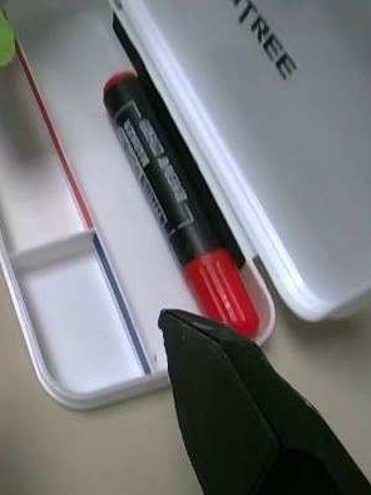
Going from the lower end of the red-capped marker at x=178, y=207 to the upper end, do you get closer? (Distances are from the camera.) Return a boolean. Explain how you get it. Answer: Ends: upper x=114, y=76; lower x=241, y=340
Axis, lower to upper (right, down, forward): (-0.39, -0.86, 0.32)
Result: false
